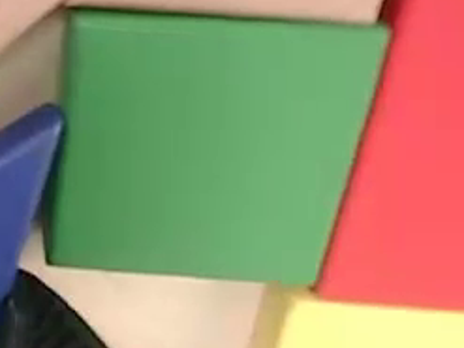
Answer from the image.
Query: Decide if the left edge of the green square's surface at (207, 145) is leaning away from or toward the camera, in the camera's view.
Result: Toward
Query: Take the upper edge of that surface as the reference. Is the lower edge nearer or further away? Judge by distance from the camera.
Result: Further away
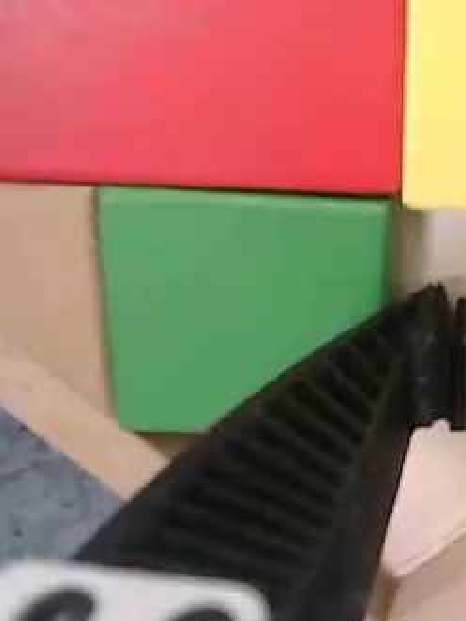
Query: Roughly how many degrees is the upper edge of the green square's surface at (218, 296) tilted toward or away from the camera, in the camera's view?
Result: Toward by 29 degrees
